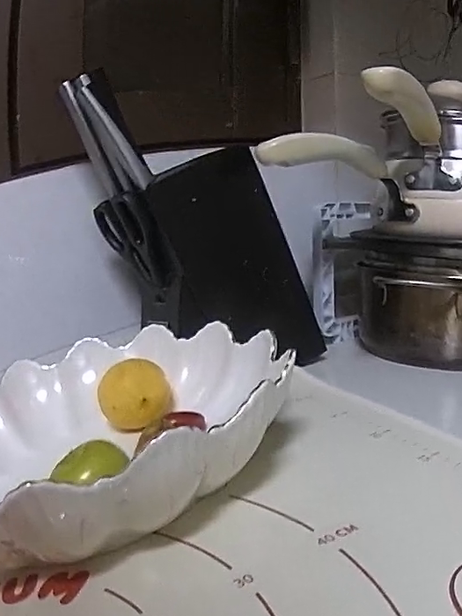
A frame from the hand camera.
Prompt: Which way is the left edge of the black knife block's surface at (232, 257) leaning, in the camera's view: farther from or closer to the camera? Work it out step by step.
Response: Normal (right, down, forward): [0.53, 0.07, -0.85]
Result: closer to the camera

